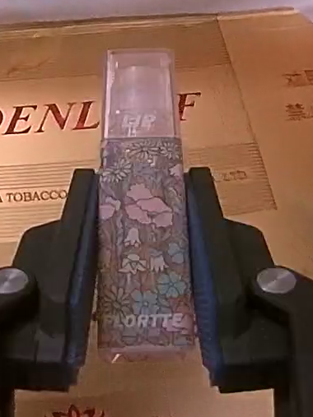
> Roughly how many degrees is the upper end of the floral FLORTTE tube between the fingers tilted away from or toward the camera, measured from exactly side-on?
26° away
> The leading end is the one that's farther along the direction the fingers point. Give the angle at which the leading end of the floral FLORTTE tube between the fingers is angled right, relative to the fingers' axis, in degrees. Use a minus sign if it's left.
-2
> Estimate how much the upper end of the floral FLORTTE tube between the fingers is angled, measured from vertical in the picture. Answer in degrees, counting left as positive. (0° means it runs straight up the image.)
2
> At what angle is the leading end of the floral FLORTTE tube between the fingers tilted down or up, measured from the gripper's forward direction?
34° up
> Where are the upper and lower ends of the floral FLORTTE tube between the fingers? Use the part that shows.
(139,49) and (149,359)
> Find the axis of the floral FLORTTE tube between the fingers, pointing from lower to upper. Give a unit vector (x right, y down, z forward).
(-0.04, -0.92, 0.39)
